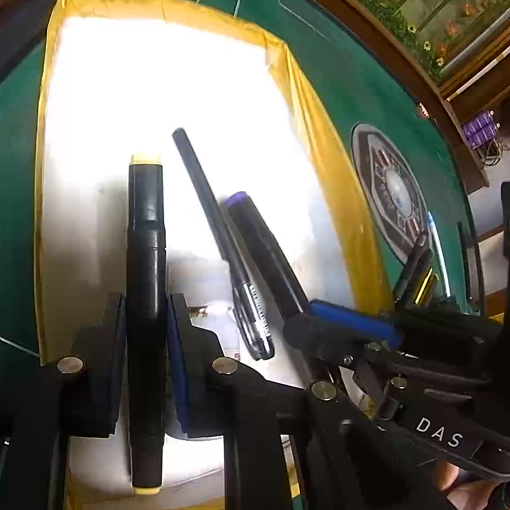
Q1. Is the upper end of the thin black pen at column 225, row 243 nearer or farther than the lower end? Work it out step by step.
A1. Ends: upper column 177, row 129; lower column 267, row 359
Axis, lower to upper (right, down, forward): (-0.38, -0.92, 0.07)
Result: farther

